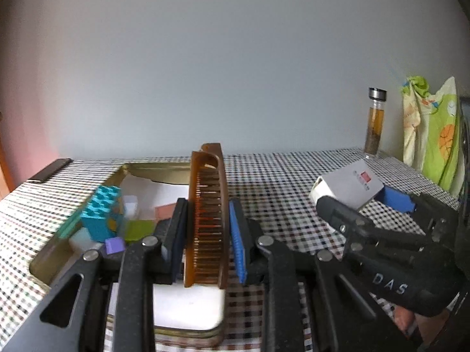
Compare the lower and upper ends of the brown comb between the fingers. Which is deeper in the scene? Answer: upper
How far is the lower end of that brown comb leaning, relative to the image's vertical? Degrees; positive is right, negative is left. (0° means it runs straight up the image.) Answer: -2
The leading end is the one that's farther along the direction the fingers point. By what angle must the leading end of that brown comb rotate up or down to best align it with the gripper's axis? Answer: turn it down by 41 degrees
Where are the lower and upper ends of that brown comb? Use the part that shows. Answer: (204, 288) and (210, 143)
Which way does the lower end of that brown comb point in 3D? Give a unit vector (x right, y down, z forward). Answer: (0.04, 0.89, -0.46)
